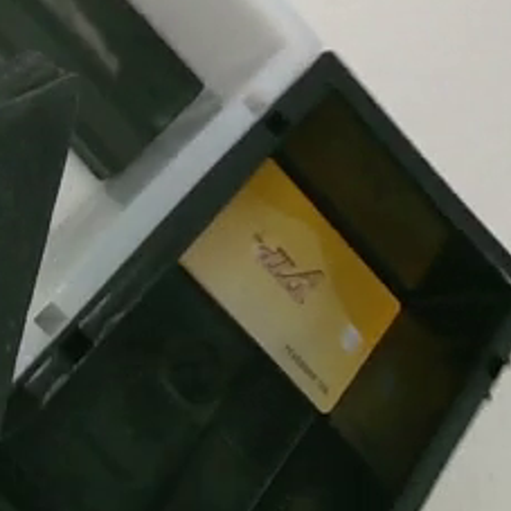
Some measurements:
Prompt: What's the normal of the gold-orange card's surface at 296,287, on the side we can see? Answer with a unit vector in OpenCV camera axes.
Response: [0.39, -0.09, -0.92]

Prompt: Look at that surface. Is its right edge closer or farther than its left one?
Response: Farther.

